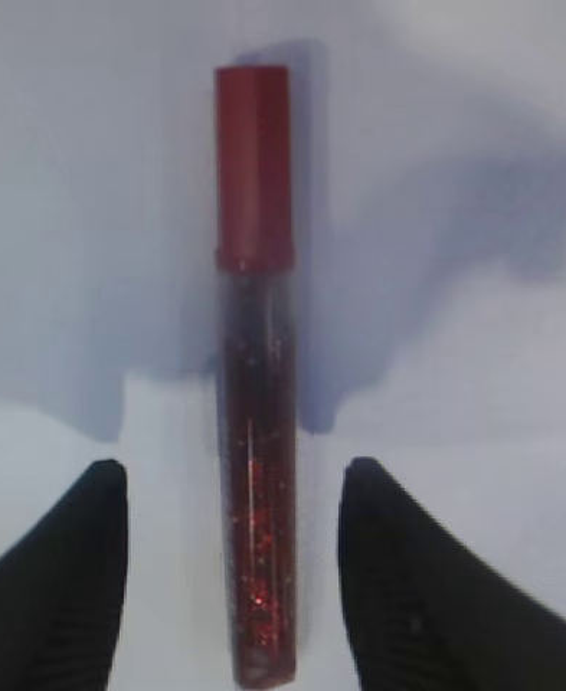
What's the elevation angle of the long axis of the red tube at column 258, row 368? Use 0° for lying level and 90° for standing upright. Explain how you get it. Ends: lower column 263, row 688; upper column 254, row 67
Axis, upper to lower (right, down, forward): x=0.00, y=0.92, z=0.39
Up: x=0.11, y=0.38, z=-0.92
Result: 0 degrees
